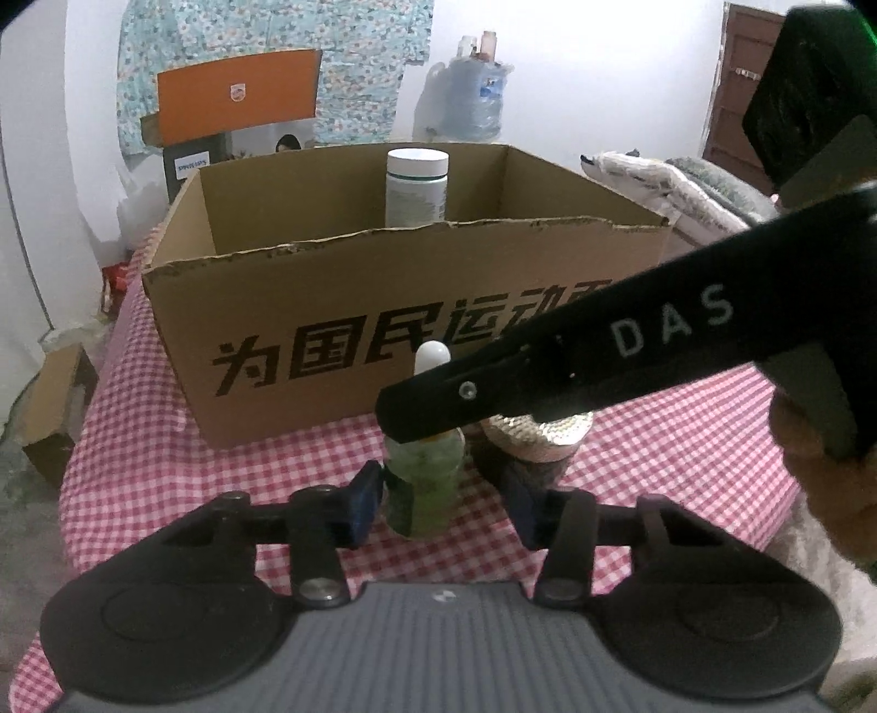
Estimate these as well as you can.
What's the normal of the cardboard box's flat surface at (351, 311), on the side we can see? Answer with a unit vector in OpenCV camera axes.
(0.40, 0.62, -0.68)
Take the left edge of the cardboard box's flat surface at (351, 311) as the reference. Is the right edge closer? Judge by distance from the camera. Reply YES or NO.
NO
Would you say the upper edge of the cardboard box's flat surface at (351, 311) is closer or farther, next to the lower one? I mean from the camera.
closer
